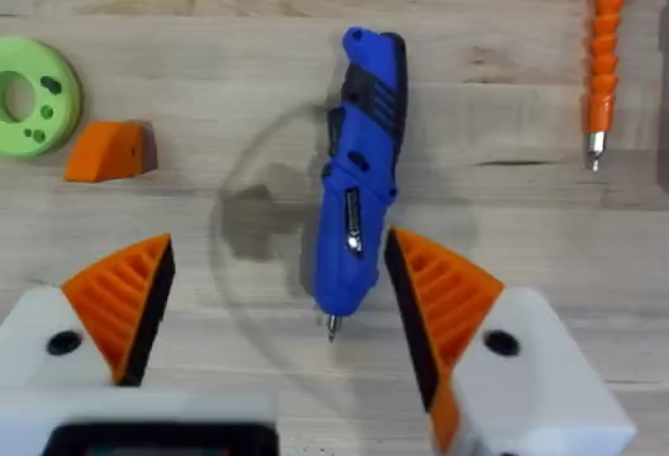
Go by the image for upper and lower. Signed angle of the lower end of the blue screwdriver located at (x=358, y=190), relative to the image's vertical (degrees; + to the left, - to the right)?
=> 10
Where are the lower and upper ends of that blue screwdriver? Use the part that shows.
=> (x=332, y=341) and (x=385, y=30)
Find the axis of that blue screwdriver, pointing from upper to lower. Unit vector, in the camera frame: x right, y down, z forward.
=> [-0.17, 0.98, 0.09]
